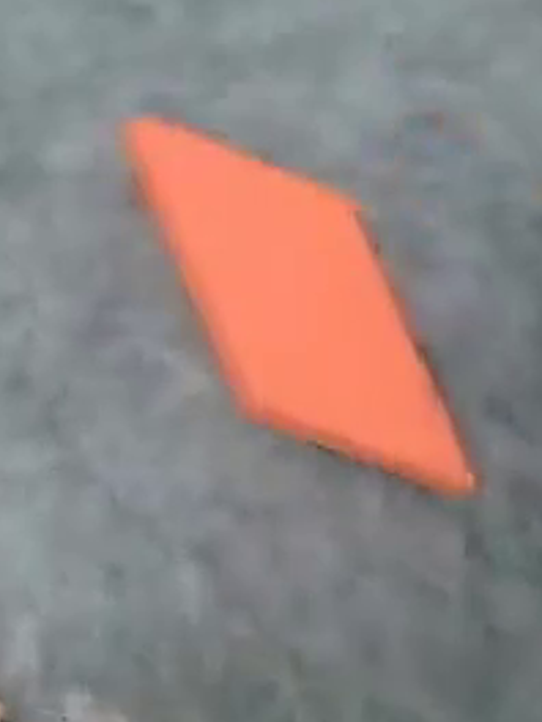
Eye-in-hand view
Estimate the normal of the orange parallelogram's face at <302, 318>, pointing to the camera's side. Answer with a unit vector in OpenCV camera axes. [0.28, -0.25, -0.93]
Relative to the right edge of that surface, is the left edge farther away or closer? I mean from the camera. closer
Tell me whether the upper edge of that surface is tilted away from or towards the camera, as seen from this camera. away
